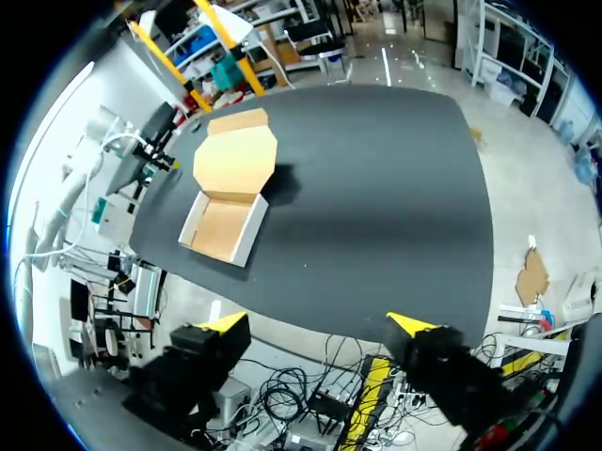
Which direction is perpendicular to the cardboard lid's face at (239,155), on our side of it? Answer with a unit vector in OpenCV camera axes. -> (-0.42, 0.12, -0.90)
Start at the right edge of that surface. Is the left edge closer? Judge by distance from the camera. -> no
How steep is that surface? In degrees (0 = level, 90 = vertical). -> 30°
